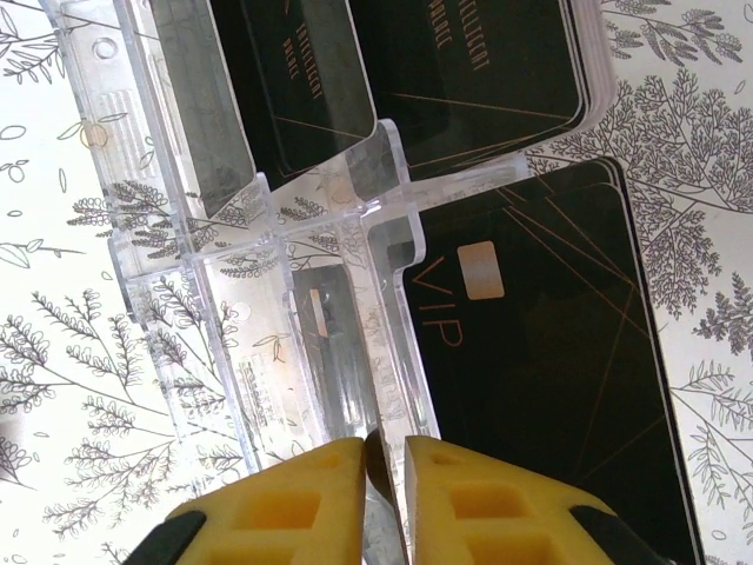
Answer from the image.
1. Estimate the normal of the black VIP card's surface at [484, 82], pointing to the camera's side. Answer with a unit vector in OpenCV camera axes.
x=-0.67, y=0.27, z=-0.70
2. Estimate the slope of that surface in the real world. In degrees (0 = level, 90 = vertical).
53°
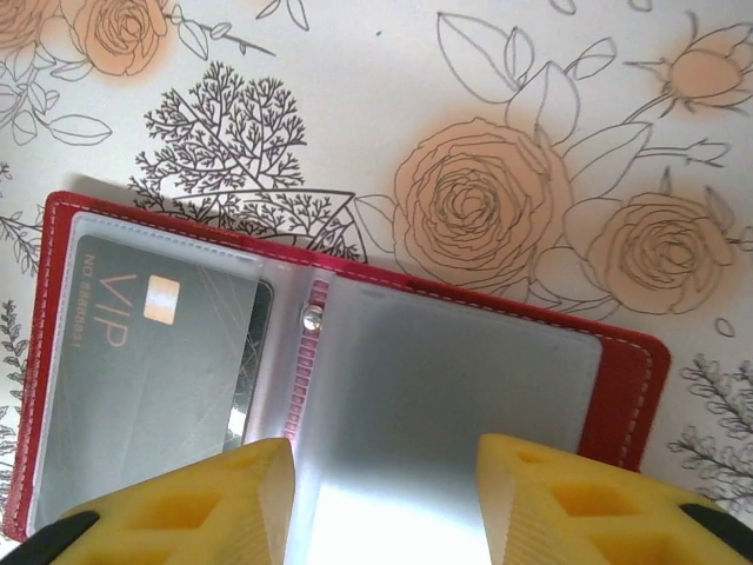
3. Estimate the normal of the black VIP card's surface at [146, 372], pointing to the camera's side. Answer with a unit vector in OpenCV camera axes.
x=-0.19, y=0.10, z=-0.98
